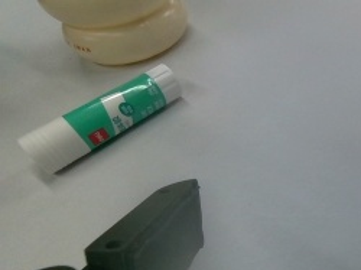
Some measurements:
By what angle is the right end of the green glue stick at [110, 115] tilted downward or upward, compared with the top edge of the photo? Upward by 30 degrees
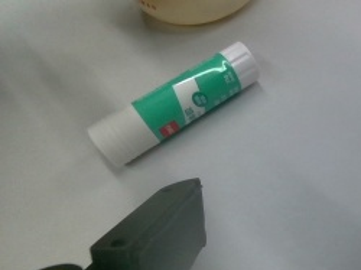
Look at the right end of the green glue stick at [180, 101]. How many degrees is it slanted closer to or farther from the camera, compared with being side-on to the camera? Farther from the camera by 5 degrees
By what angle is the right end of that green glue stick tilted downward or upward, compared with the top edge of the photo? Upward by 31 degrees
